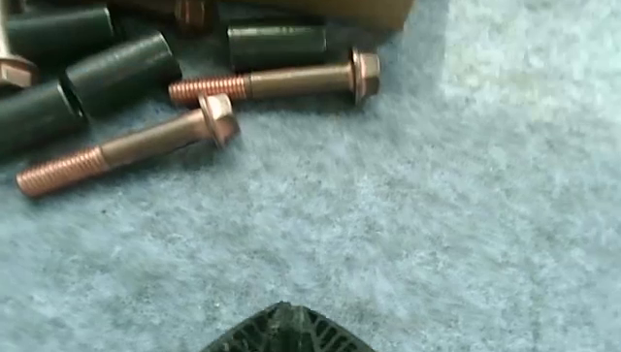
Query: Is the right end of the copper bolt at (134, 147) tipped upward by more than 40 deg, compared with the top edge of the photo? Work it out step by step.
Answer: Ends: right (235, 113); left (19, 188)
Result: No.
